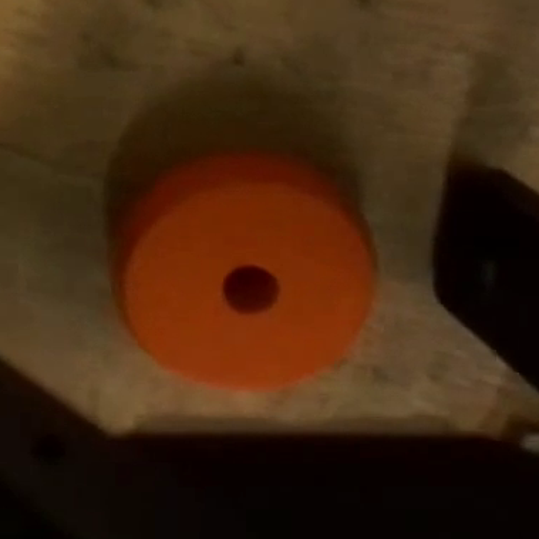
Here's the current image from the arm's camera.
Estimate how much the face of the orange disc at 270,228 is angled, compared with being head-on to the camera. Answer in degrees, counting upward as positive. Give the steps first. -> Normal (right, down, forward): (0.19, 0.50, -0.84)
Result: -29
